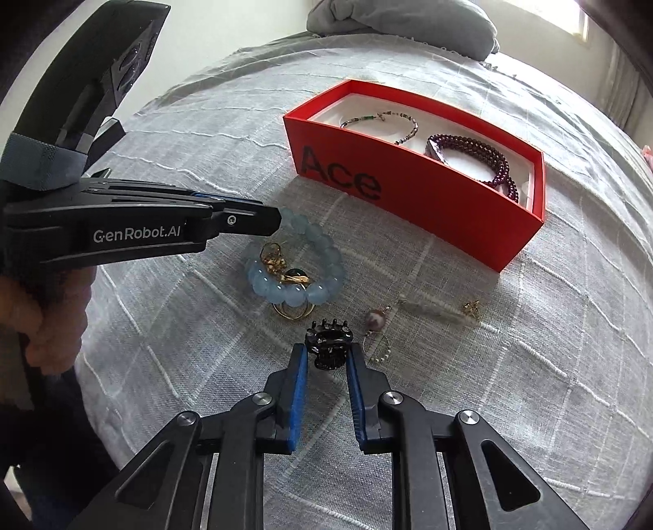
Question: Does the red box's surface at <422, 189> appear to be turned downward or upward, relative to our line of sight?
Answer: Down.

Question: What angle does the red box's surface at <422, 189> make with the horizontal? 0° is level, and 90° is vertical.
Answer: 88°.

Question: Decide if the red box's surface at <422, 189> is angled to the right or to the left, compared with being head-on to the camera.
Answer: Left.

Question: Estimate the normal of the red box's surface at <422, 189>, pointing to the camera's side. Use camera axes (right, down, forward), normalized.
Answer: (-0.58, 0.73, -0.36)

